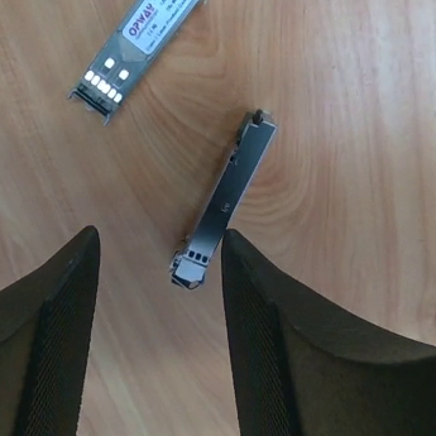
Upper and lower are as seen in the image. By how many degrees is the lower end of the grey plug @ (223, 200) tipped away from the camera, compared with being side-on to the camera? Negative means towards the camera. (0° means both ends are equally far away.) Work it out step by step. Ends: lower (180, 286); upper (267, 113)
Axis, upper to lower (right, down, forward): (-0.42, 0.82, 0.39)
Result: 22
